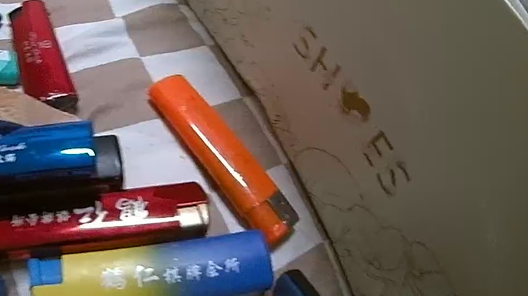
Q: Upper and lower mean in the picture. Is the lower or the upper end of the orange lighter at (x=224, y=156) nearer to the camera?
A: the lower end
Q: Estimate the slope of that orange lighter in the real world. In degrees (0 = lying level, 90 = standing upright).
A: 2 degrees
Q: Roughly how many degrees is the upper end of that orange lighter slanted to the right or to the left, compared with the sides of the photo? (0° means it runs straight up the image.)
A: 38 degrees to the left
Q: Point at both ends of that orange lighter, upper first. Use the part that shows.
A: (x=160, y=77) and (x=284, y=237)
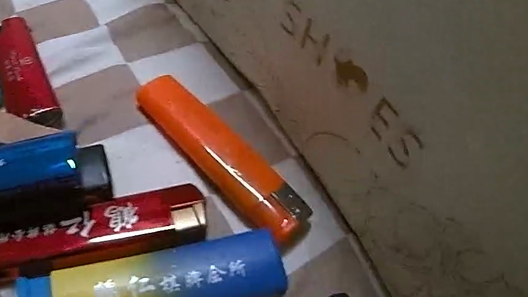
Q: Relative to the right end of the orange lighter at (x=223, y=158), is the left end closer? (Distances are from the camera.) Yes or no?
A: no
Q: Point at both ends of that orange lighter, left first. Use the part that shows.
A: (x=143, y=83) and (x=300, y=235)
